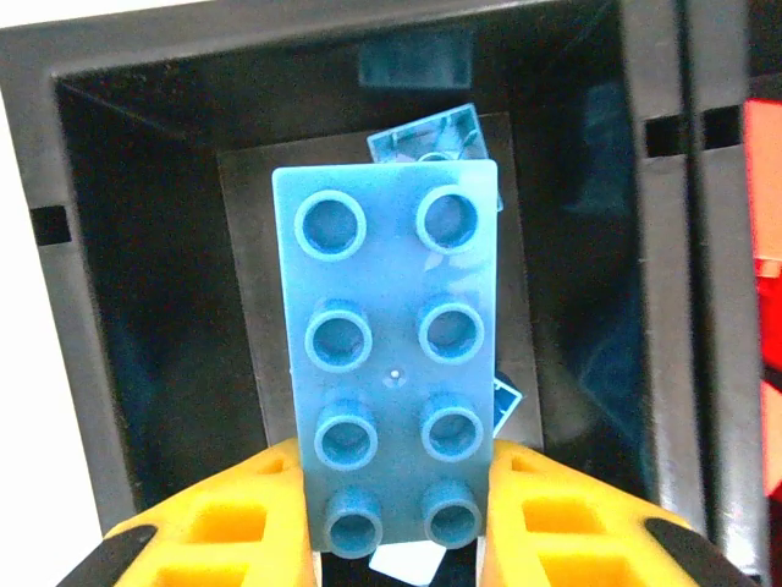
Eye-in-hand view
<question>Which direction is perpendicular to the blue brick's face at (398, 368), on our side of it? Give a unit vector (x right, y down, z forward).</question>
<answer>x=0.10, y=0.22, z=-0.97</answer>
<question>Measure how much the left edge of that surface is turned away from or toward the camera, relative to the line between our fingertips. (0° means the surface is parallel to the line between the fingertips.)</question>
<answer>Toward the camera by 7°</answer>
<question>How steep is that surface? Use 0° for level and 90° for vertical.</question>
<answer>9°</answer>
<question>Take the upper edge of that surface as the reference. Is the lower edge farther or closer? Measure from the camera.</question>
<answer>Farther</answer>
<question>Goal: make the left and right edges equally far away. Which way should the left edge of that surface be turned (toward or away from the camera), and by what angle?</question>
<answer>Turn it away from the camera by 7°</answer>
